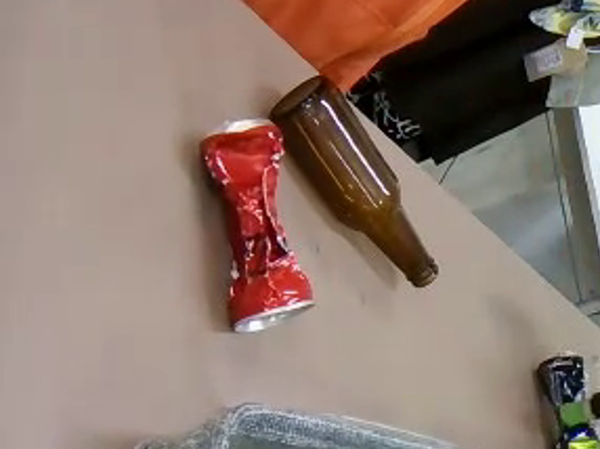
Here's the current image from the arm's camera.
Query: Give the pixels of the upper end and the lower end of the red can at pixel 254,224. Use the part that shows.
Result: 239,122 and 274,326
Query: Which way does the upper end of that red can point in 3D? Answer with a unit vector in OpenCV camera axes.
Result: (-0.20, -0.91, 0.36)
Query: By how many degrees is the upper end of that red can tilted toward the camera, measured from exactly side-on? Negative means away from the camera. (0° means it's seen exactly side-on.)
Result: -22
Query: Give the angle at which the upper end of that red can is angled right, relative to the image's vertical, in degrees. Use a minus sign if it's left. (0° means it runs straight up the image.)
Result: -10
